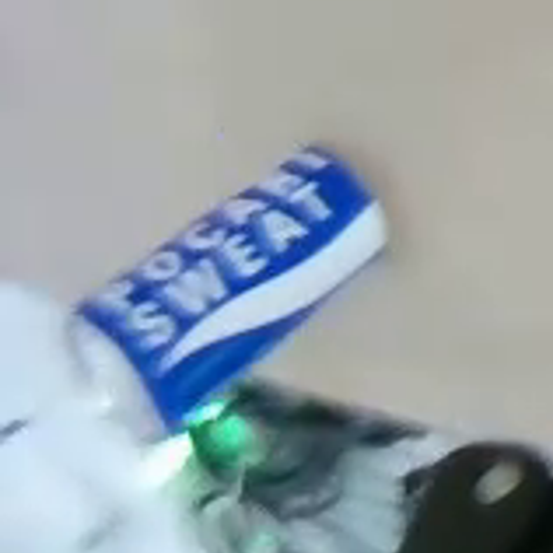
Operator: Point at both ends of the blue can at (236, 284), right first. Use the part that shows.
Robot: (362, 183) and (113, 386)
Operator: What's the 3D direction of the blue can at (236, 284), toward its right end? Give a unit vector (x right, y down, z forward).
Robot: (0.71, -0.56, 0.43)
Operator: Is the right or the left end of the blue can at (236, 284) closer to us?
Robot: left
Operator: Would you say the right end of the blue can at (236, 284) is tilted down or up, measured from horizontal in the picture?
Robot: up
